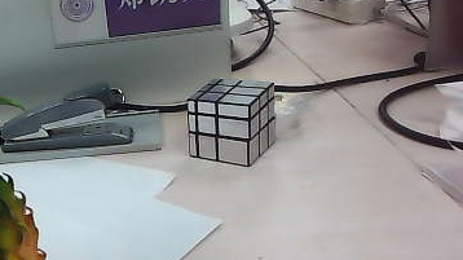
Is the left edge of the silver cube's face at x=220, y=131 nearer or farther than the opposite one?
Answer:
farther
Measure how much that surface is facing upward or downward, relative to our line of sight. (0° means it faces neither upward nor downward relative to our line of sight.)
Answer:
down by 24 degrees
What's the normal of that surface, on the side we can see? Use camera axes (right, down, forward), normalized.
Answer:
x=-0.39, y=0.37, z=-0.84
